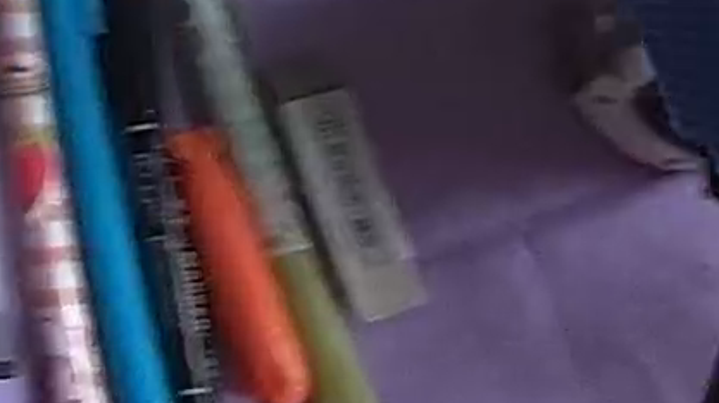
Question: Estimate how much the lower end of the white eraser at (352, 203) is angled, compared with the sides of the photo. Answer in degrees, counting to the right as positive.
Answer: 19

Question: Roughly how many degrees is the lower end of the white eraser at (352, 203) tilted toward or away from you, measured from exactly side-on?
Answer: 1 degree toward.

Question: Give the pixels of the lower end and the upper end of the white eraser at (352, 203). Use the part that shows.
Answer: (392, 319) and (312, 85)

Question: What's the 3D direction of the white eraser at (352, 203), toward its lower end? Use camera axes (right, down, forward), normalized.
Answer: [0.30, 0.95, -0.02]

